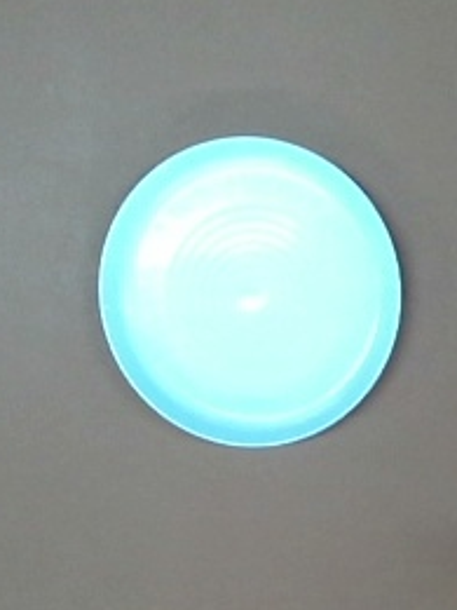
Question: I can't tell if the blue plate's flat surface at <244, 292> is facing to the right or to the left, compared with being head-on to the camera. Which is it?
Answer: to the left

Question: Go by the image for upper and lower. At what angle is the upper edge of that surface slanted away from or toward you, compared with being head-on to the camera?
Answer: 0 degrees

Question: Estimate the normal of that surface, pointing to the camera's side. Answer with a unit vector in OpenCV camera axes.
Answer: [-0.19, 0.02, -0.98]

